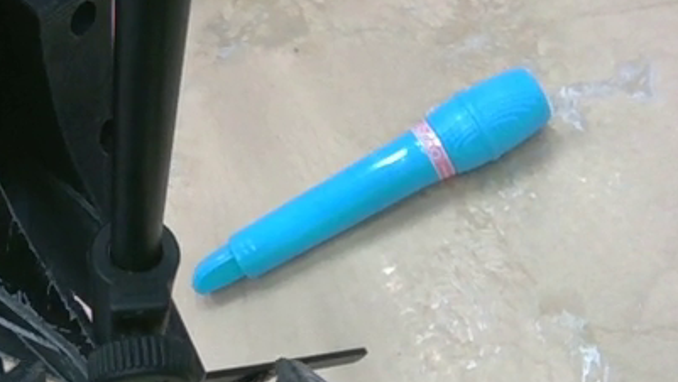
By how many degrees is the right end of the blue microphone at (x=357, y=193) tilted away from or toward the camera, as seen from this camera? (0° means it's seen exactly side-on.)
2 degrees toward the camera.
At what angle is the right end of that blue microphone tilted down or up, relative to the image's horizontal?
29 degrees up.
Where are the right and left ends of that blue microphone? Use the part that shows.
(x=543, y=91) and (x=193, y=284)
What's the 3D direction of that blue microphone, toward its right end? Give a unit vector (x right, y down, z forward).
[0.87, -0.49, -0.06]
